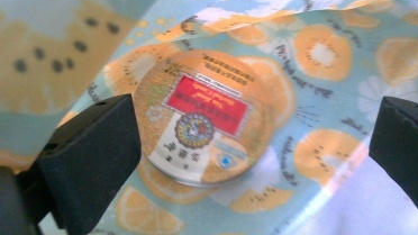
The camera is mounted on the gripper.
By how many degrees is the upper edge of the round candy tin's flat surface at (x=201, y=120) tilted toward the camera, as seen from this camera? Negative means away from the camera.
-21
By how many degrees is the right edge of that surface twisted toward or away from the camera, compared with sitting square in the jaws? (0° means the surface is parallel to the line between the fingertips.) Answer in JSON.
{"direction": "away", "degrees": 10}
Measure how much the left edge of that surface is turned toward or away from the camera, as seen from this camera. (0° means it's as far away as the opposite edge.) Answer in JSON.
{"direction": "toward", "degrees": 2}
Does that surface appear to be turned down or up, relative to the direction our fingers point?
Up
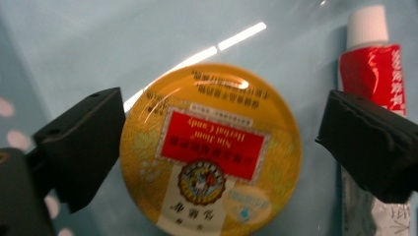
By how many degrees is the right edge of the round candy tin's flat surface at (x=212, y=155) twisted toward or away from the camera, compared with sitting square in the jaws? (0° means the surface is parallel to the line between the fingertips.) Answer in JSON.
{"direction": "none", "degrees": 0}
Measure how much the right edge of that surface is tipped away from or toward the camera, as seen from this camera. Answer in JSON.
{"direction": "away", "degrees": 1}
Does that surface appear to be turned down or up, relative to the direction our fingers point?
Up
